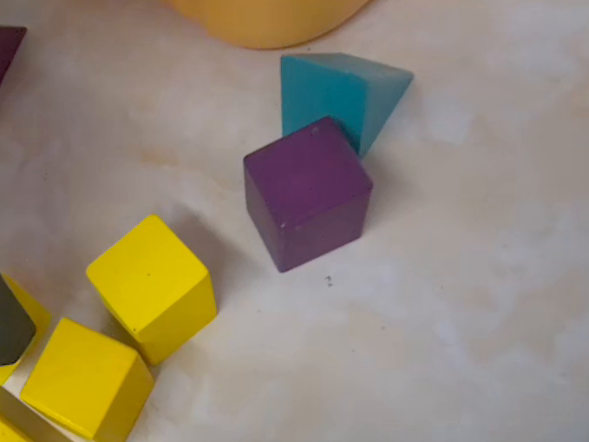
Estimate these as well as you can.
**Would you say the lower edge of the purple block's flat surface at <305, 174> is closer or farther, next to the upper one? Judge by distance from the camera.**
closer

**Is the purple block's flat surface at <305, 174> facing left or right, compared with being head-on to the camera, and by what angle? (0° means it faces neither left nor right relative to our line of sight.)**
1° right

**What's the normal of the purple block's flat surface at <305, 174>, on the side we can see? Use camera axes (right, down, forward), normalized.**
[0.00, -0.50, -0.87]

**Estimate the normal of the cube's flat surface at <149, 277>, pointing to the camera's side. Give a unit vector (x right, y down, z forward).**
[0.00, -0.52, -0.85]

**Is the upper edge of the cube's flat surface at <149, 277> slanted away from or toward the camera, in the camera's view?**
away from the camera

